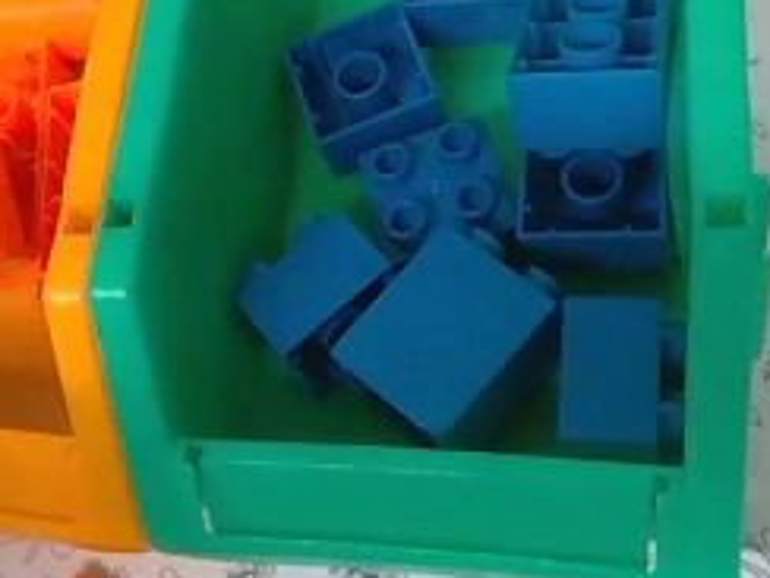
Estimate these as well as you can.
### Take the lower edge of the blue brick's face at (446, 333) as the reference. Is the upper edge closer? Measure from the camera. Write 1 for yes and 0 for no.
0

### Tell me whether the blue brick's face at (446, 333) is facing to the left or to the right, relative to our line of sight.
left

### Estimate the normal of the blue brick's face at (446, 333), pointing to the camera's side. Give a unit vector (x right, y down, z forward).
[-0.21, -0.38, -0.90]

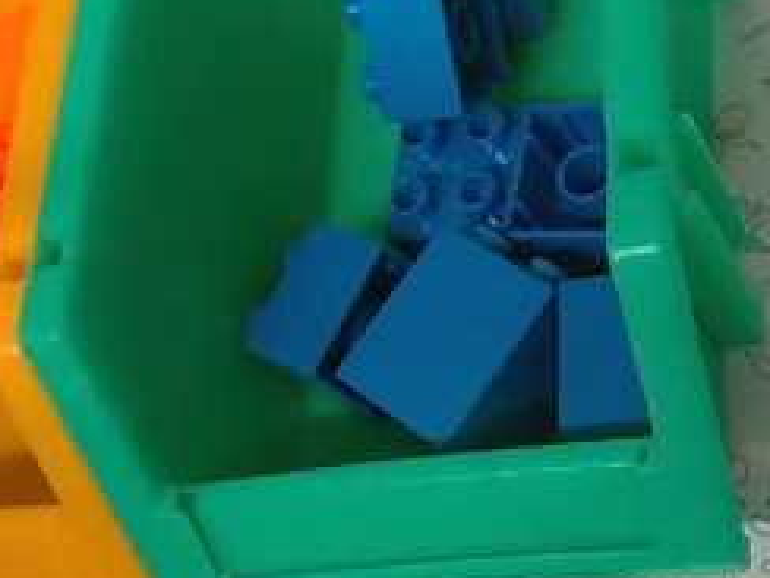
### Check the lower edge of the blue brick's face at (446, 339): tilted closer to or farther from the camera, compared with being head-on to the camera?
closer

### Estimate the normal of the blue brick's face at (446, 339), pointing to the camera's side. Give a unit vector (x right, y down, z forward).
[-0.47, -0.37, -0.80]

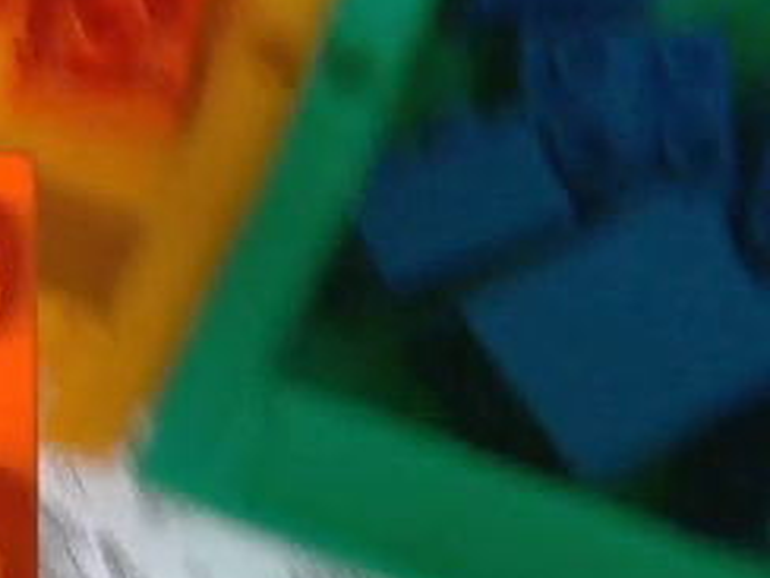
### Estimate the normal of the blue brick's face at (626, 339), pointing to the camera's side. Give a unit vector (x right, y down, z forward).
[0.26, -0.18, -0.95]

